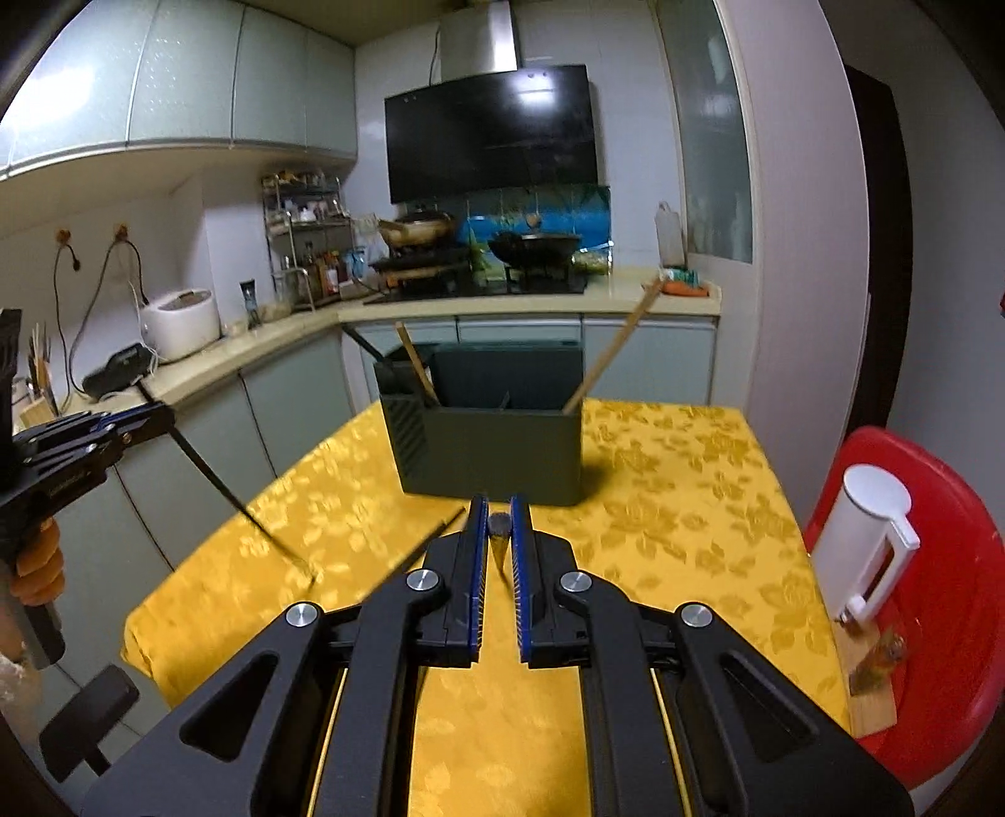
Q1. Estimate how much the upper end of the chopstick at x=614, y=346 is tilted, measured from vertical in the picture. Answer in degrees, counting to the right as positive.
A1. 36

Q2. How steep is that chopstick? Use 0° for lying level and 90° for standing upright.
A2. 53°.

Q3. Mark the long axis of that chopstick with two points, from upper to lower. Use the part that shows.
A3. x=663, y=277 and x=564, y=414

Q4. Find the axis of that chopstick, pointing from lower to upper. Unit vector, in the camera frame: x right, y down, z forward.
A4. (0.54, -0.78, -0.32)

